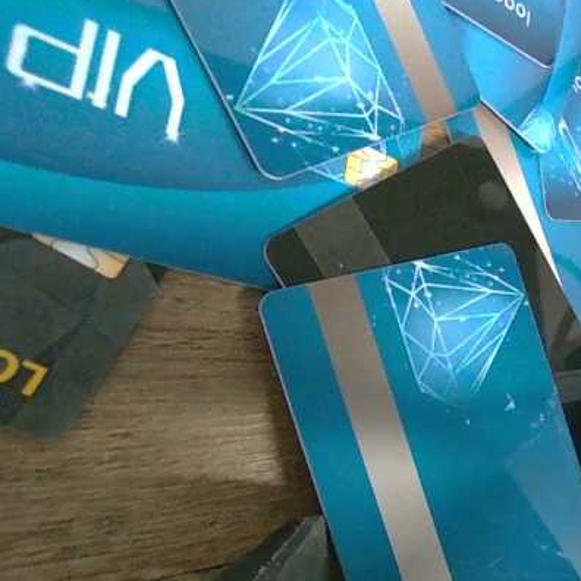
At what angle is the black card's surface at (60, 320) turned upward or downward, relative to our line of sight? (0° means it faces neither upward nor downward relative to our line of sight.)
Up by 1 deg.
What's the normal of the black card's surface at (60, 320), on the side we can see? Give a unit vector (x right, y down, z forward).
[0.43, -0.07, -0.90]
